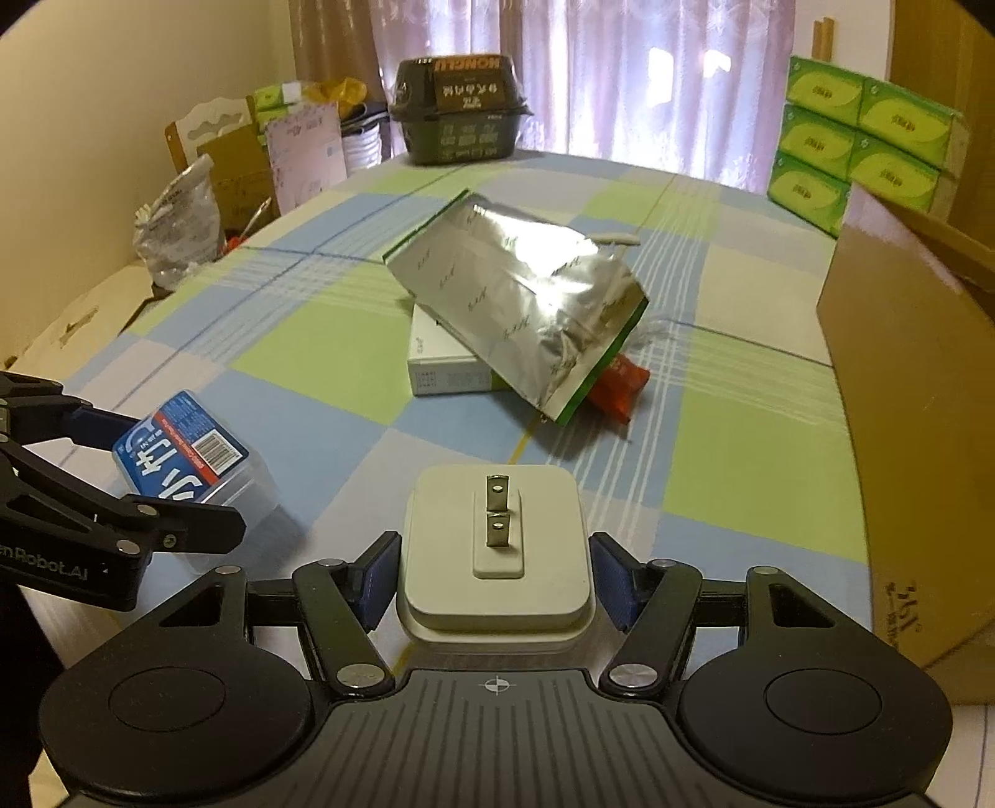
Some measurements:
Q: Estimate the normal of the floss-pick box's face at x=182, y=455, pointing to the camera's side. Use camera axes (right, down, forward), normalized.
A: (0.00, -0.73, -0.68)
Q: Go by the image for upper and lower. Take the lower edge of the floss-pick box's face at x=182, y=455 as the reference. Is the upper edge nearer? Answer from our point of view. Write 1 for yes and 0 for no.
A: 0
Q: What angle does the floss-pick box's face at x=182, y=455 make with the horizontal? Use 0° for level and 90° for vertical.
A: 1 deg
